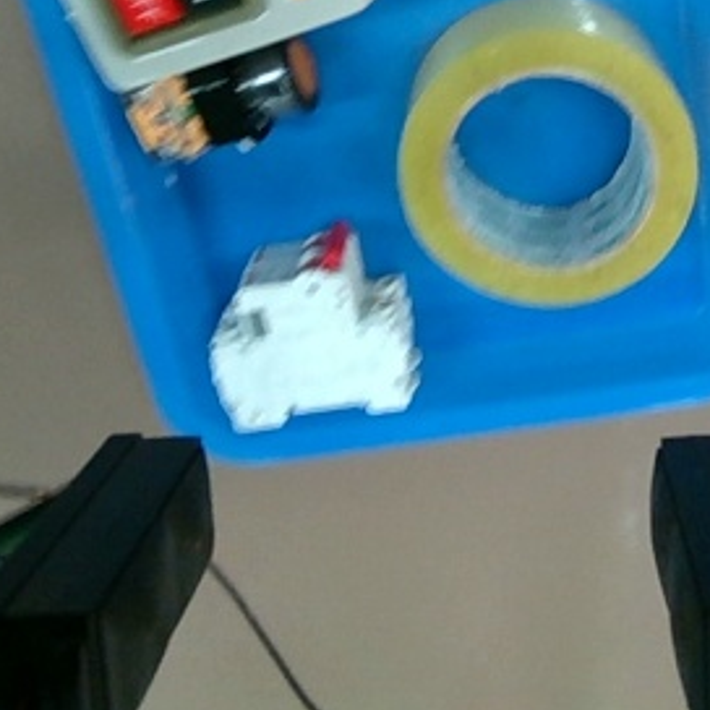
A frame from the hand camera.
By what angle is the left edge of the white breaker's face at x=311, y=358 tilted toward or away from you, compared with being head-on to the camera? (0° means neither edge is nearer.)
away by 7°
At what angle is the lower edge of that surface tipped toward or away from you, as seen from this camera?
away by 31°
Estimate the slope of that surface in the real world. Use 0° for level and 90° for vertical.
5°
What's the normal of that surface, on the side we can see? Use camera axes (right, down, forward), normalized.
x=-0.07, y=0.52, z=-0.85
